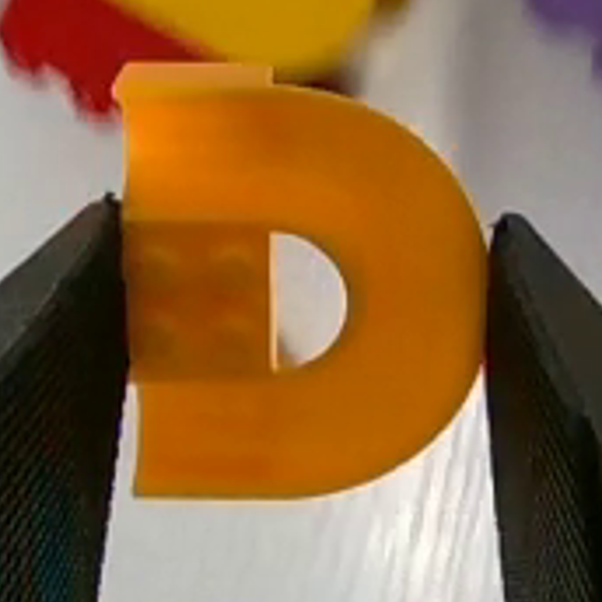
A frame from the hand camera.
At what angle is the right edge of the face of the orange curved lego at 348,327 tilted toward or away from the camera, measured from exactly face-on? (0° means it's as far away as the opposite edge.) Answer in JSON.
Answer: {"direction": "away", "degrees": 4}
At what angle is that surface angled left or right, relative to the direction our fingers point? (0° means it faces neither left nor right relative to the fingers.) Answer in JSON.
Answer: {"direction": "right", "degrees": 6}
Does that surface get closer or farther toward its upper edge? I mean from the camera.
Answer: Closer.
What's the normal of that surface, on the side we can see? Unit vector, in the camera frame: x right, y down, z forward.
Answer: (0.03, 0.39, -0.92)
